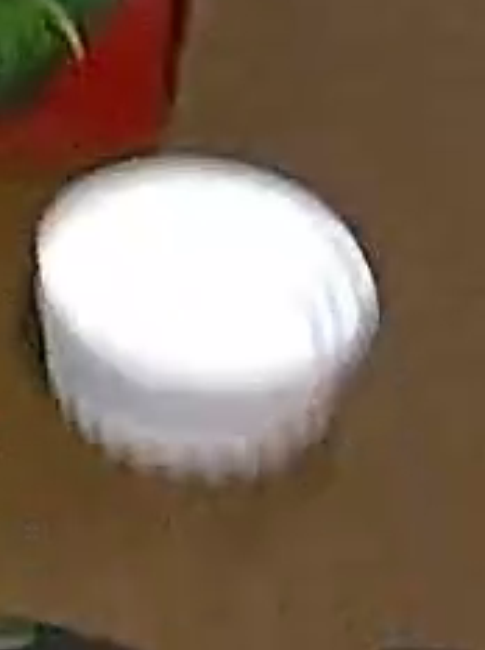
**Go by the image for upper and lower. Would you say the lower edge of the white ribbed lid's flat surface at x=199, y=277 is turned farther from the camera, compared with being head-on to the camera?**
no

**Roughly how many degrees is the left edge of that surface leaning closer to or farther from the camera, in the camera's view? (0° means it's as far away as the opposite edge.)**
closer by 8 degrees

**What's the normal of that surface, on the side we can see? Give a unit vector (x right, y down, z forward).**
[0.11, -0.71, -0.70]

